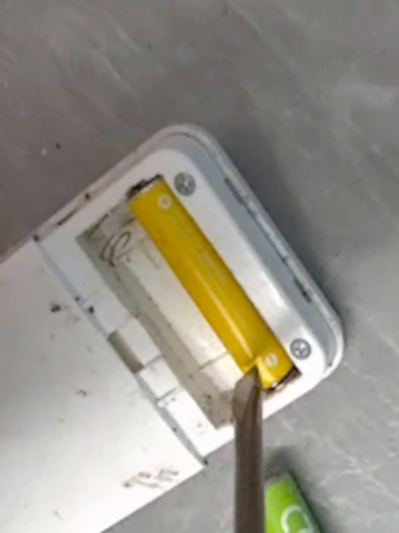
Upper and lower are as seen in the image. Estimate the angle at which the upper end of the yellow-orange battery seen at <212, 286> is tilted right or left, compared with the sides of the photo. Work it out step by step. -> Ends: upper <143, 184>; lower <279, 386>
Result: 34° left
